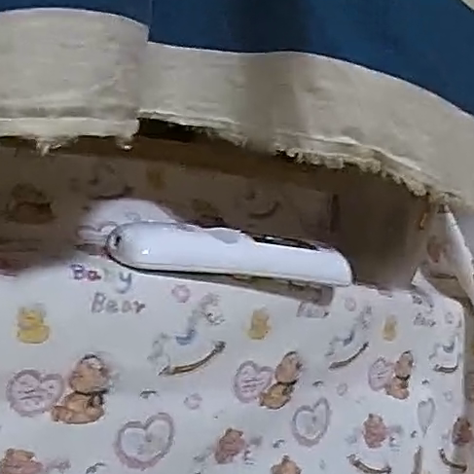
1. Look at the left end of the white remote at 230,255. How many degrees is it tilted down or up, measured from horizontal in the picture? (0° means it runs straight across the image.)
up by 7 degrees
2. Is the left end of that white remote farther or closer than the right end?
closer
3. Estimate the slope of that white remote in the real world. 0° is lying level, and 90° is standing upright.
1 degree
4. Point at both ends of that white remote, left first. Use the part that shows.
104,243 and 354,274
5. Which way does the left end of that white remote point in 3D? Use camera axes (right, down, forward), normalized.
x=-0.89, y=-0.09, z=-0.45
